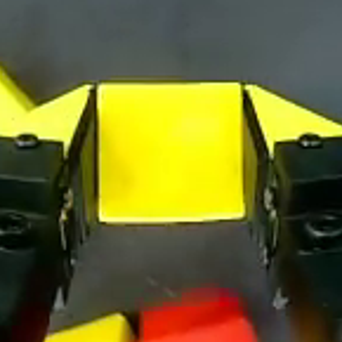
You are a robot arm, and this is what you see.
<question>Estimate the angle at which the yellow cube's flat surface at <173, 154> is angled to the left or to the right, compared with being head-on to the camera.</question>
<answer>1 degree to the left.</answer>
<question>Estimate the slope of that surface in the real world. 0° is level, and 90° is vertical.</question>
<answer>4 degrees.</answer>
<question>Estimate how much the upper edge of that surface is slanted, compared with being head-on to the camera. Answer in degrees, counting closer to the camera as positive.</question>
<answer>-2</answer>
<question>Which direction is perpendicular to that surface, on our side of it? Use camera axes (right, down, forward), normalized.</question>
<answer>(-0.01, 0.00, -1.00)</answer>
